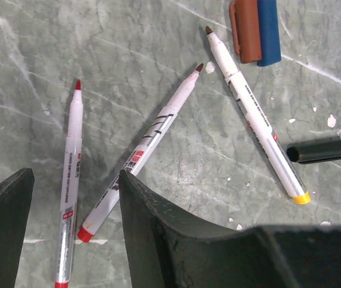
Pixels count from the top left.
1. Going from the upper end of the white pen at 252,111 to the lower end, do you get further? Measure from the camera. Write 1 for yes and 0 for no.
1
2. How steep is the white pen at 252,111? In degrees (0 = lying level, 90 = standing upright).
0°
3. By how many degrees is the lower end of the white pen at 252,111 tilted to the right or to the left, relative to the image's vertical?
right by 28°
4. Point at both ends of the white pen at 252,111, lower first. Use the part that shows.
302,204 and 206,27
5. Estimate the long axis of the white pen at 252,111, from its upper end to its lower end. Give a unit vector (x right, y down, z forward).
x=0.48, y=0.84, z=0.26
